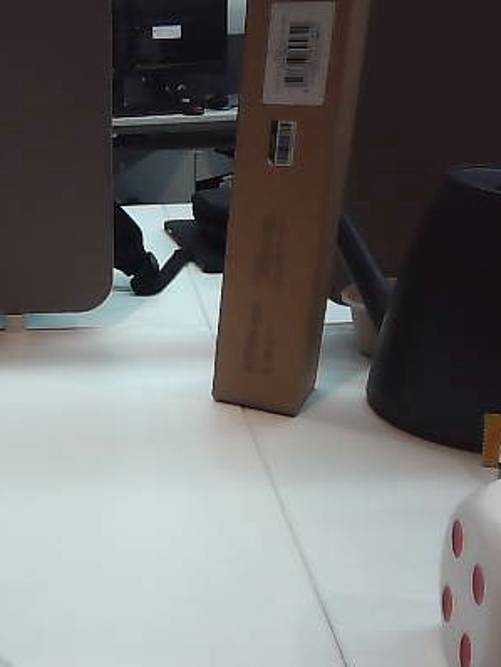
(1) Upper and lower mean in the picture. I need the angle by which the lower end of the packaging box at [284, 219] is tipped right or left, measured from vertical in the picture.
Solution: 9° left
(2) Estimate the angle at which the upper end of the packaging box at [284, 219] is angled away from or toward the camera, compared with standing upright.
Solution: 0°
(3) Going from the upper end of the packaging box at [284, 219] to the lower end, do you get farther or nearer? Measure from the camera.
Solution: farther
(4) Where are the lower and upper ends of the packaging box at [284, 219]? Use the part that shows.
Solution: [255, 409] and [317, 0]
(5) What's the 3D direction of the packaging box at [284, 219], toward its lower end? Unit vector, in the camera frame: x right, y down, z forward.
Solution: [-0.12, 0.94, 0.32]
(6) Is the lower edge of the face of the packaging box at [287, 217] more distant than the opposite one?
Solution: yes
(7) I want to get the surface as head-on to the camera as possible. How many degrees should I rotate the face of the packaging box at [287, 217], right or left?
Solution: turn it 17° right
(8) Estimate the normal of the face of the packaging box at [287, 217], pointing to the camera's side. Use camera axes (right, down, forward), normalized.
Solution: [-0.32, 0.27, -0.91]
